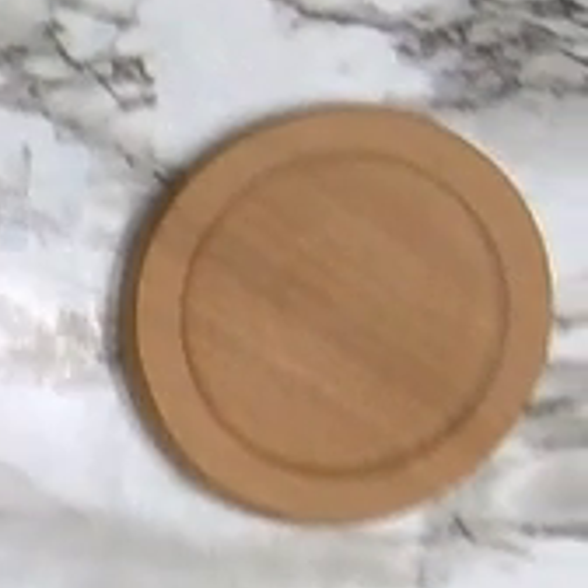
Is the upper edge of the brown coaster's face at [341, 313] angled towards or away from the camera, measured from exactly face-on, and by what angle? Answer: 1° away from the camera
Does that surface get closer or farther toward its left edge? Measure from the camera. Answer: closer
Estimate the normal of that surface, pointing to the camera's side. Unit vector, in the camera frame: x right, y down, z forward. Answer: [0.49, -0.02, -0.87]
